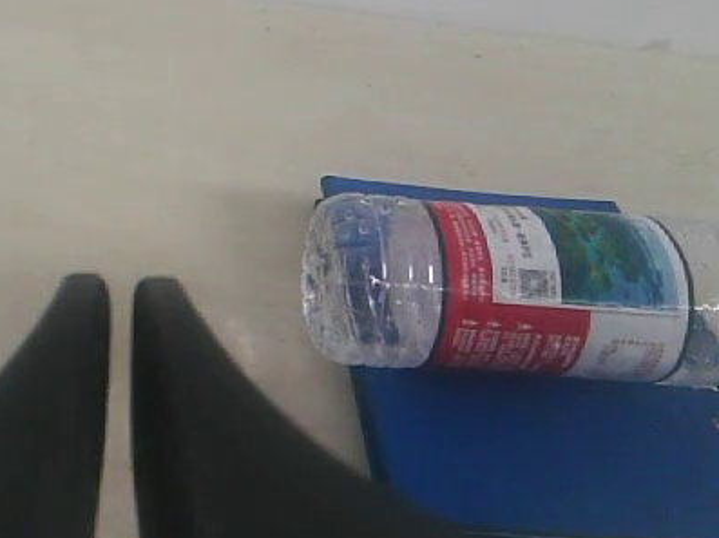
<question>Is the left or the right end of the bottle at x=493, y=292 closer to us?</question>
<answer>left</answer>
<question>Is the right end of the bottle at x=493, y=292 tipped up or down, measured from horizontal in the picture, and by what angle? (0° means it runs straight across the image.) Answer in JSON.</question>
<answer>{"direction": "down", "degrees": 5}</answer>
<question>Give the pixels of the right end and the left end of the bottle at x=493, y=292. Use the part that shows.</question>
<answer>x=718, y=310 and x=302, y=277</answer>
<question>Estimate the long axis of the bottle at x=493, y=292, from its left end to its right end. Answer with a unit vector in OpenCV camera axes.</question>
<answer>(0.97, 0.06, 0.24)</answer>
